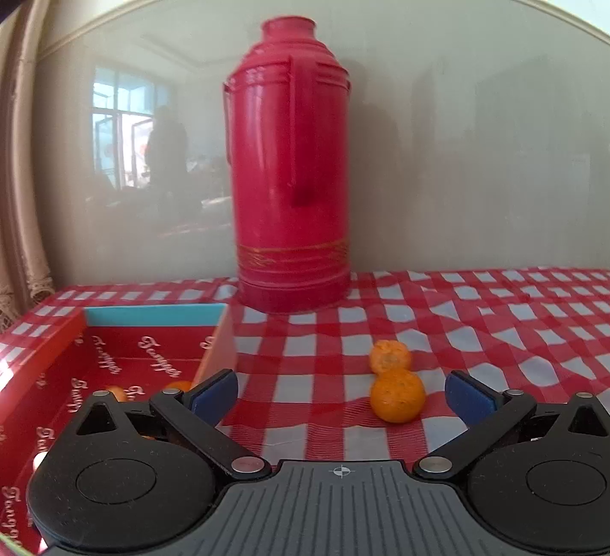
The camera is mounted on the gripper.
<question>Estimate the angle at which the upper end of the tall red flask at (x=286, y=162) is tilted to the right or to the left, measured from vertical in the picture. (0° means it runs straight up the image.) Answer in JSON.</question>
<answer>{"direction": "left", "degrees": 1}</answer>
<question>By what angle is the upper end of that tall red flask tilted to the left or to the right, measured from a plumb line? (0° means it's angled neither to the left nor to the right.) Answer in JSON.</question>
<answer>{"direction": "right", "degrees": 1}</answer>
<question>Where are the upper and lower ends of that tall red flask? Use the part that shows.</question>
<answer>(x=289, y=15) and (x=293, y=313)</answer>
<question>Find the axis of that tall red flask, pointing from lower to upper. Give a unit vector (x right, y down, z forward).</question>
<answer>(-0.03, -0.90, -0.43)</answer>
